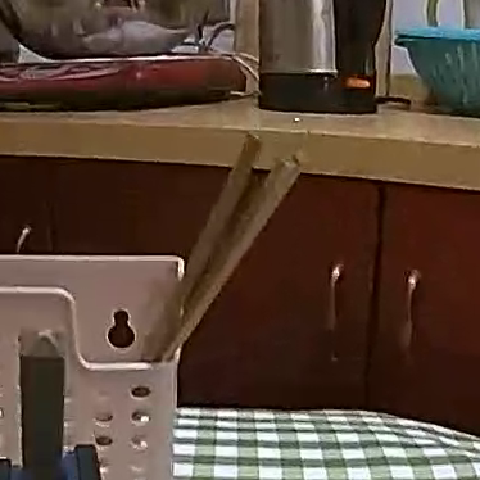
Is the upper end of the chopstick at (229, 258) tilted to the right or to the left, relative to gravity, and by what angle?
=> to the right by 28 deg
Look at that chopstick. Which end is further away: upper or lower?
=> the lower end
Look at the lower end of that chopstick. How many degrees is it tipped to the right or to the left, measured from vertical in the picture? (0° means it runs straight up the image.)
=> to the left by 32 deg
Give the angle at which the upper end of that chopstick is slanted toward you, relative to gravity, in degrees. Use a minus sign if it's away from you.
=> 20
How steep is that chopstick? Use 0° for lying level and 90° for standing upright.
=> 57 deg
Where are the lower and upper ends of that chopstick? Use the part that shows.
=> (162, 360) and (293, 155)
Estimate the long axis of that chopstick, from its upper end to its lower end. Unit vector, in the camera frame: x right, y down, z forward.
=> x=-0.48, y=0.74, z=0.47
